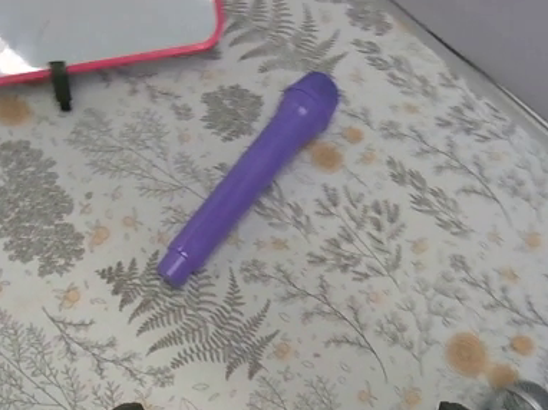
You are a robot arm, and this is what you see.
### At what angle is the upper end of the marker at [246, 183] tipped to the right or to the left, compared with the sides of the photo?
40 degrees right

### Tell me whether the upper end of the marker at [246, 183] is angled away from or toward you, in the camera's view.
away

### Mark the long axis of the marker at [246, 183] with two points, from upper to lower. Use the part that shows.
[332, 79] and [165, 281]

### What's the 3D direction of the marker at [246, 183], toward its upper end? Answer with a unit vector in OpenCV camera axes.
x=0.58, y=-0.71, z=0.39

